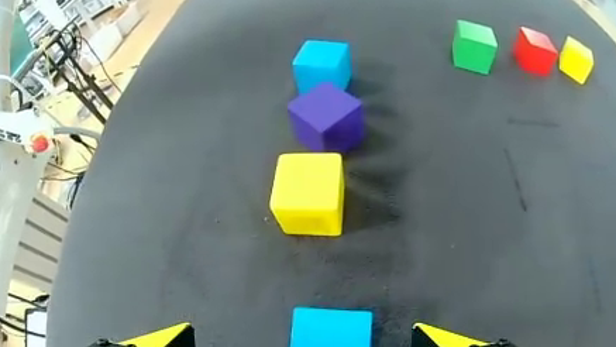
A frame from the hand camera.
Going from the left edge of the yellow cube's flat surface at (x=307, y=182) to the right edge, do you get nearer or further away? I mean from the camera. nearer
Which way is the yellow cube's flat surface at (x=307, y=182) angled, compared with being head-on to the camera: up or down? up
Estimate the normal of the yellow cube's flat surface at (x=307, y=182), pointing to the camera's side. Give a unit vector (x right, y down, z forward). [-0.16, -0.54, -0.83]
